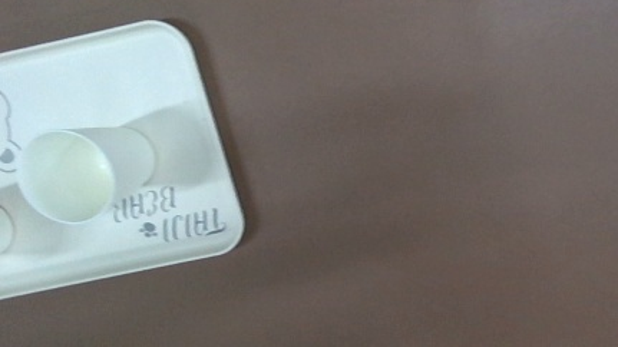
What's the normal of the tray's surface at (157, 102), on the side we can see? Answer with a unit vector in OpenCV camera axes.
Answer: (-0.27, 0.23, -0.93)
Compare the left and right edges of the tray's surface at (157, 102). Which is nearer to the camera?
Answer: right
